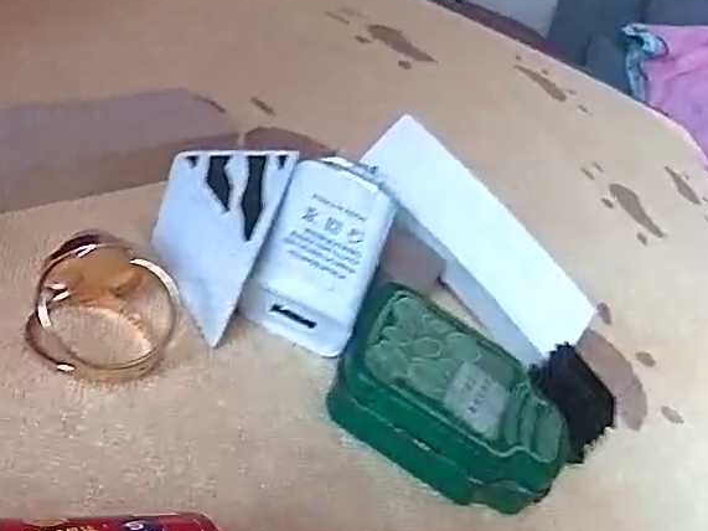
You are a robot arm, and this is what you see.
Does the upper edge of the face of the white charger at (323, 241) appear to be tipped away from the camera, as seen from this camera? yep
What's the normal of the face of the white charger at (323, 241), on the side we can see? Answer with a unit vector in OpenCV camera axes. x=0.28, y=-0.50, z=-0.82
